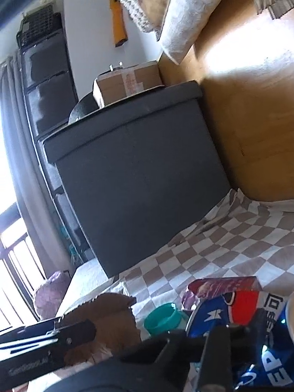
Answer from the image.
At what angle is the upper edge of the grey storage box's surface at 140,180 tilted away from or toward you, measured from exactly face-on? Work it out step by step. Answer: Normal (right, down, forward): x=0.11, y=-0.04, z=-0.99
Result: 6 degrees away.
